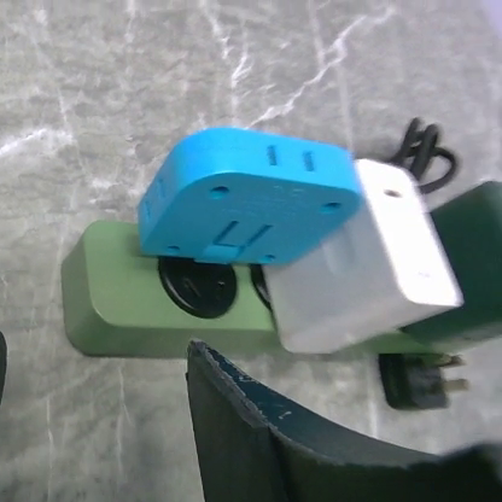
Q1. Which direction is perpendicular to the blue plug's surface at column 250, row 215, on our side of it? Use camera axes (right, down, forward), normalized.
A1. (0.17, 0.88, -0.44)

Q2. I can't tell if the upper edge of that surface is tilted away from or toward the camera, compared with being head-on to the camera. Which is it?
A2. Toward

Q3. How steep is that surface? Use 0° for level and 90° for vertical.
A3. 86°

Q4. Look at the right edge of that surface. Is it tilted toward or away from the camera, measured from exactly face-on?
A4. Away

